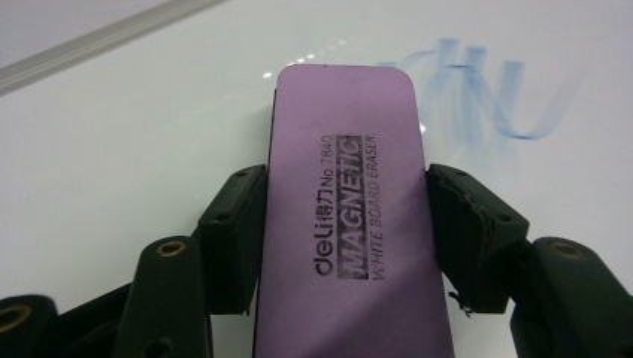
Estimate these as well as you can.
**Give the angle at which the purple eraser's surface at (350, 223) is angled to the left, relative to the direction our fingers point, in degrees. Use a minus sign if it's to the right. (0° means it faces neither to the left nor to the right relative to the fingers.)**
-2

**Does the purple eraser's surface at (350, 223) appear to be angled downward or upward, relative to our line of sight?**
up

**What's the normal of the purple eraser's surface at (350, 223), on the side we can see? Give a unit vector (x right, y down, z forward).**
(0.03, -0.42, -0.91)

